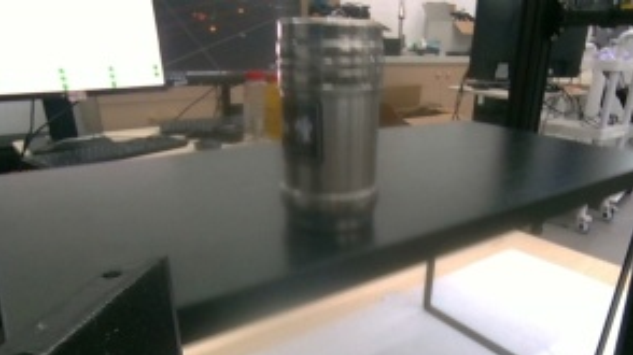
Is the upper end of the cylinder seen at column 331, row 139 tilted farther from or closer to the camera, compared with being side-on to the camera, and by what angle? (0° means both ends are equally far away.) 10 degrees closer
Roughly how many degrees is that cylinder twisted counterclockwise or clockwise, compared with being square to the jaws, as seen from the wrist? 1 degree CW
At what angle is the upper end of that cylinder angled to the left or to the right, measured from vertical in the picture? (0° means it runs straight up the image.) 0 degrees
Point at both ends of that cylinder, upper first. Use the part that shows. column 332, row 17 and column 330, row 248
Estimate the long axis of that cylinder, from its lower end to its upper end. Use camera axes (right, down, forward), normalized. x=0.00, y=-0.97, z=-0.25
